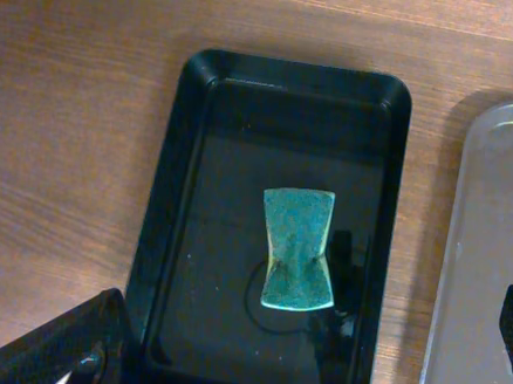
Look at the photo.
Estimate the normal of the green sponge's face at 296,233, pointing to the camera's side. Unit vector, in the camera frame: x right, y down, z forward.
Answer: [-0.14, -0.10, -0.99]
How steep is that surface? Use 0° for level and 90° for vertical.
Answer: 5°
